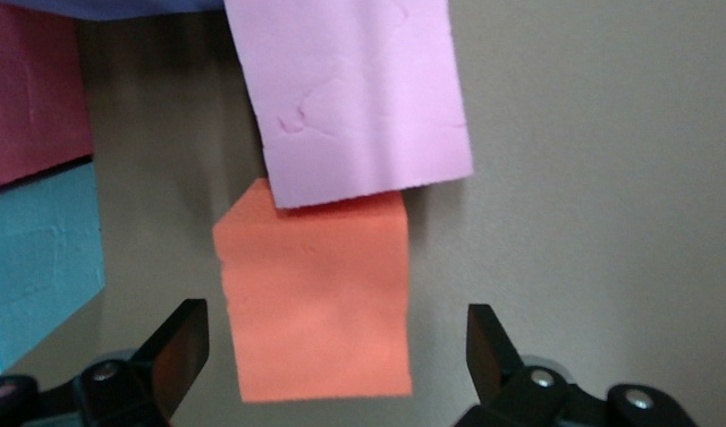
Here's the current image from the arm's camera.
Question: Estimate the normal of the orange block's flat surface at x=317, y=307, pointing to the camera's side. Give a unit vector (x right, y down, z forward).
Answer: (0.01, 0.31, -0.95)

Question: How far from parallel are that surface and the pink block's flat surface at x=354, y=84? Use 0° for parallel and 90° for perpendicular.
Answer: 0 degrees

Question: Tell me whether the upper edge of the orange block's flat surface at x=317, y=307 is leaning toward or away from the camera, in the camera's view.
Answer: toward

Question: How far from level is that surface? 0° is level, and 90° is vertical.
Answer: 1 degree

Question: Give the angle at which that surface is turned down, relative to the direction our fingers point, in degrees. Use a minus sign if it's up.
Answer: 6

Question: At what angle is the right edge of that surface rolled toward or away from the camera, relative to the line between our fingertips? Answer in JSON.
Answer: {"direction": "away", "degrees": 1}

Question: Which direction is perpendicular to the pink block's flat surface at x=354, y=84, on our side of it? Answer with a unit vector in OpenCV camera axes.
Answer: (0.00, 0.31, -0.95)

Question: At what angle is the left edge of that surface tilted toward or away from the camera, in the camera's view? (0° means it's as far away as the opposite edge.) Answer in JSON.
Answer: {"direction": "away", "degrees": 1}

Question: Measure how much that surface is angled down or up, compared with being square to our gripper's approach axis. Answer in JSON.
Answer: {"direction": "down", "degrees": 6}

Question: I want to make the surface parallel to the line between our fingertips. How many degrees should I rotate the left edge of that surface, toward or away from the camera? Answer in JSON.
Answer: {"turn": "away", "degrees": 1}

